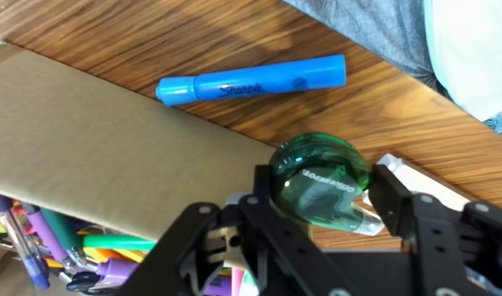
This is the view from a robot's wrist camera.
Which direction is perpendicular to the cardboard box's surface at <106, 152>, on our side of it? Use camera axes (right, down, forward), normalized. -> (0.35, -0.73, -0.59)
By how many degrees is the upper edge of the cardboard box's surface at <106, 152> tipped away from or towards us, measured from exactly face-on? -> 46 degrees away from us.
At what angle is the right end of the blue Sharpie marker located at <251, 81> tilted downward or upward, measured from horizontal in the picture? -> 8 degrees upward.
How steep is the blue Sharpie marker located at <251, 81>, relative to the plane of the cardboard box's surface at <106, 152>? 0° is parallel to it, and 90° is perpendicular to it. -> 33 degrees.
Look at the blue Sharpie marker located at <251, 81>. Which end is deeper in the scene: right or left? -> The left end.
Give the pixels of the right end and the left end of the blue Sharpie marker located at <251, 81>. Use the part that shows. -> <345, 68> and <156, 95>
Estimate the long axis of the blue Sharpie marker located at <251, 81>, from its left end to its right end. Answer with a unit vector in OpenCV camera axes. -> (0.97, -0.10, -0.22)
